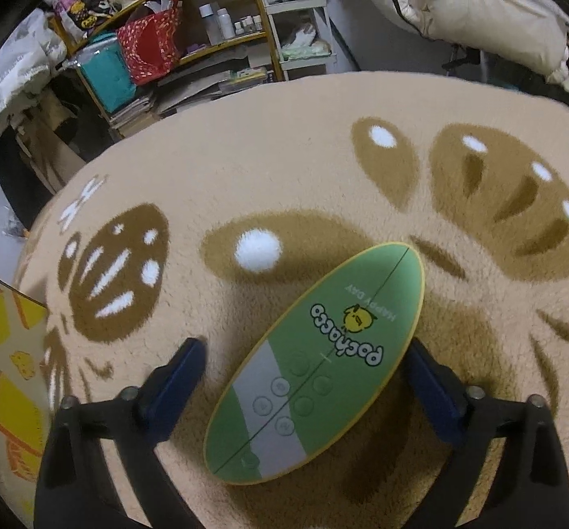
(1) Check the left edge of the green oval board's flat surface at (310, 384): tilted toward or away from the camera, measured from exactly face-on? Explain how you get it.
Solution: Normal (right, down, forward): (-0.25, -0.47, -0.84)
Result: Away.
